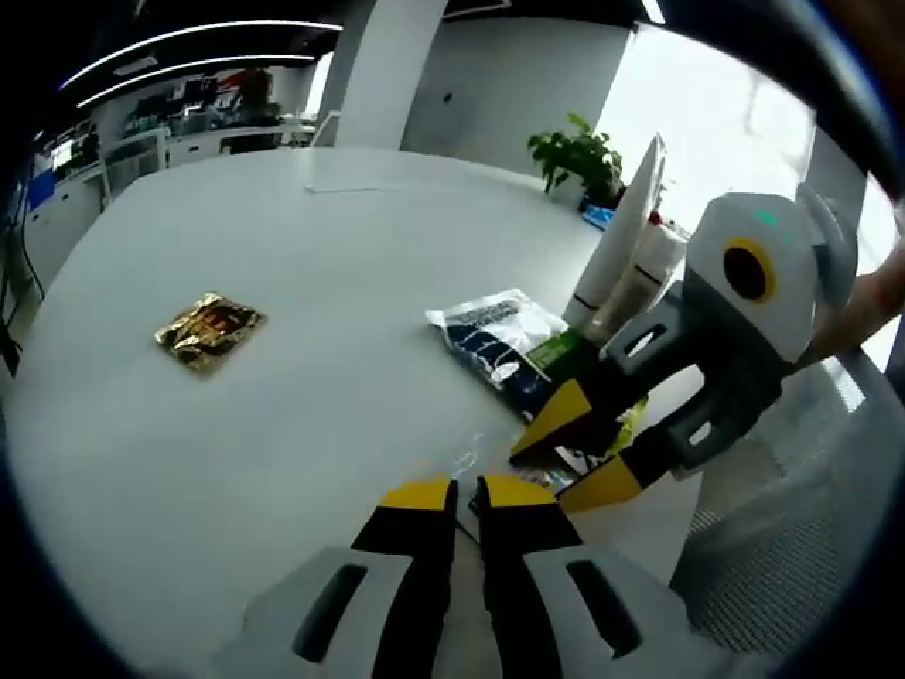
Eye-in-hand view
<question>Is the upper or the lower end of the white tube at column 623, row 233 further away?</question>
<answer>Lower</answer>
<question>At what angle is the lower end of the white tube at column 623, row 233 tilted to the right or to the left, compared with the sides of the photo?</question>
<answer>26 degrees left</answer>
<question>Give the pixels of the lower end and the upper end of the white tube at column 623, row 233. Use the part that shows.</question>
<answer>column 572, row 327 and column 664, row 138</answer>
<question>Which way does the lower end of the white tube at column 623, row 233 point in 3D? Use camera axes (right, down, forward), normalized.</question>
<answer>[-0.24, 0.73, 0.65]</answer>
